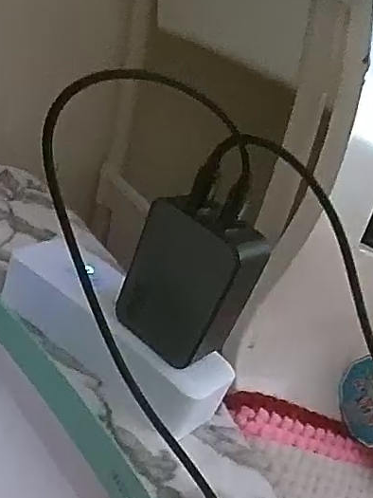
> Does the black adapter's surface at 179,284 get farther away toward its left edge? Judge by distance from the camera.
yes
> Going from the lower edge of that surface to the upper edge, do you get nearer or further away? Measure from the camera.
nearer
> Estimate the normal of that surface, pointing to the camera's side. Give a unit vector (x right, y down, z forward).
(-0.43, 0.19, -0.88)
